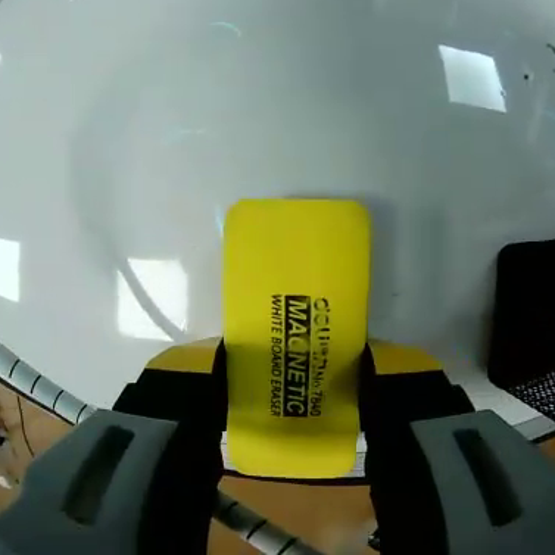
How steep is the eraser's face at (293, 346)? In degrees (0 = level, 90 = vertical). 2°
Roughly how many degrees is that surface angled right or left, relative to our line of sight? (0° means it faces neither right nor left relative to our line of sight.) 0°
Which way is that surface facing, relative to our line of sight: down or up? down
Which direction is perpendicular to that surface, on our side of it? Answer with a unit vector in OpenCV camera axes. x=-0.05, y=0.08, z=-1.00
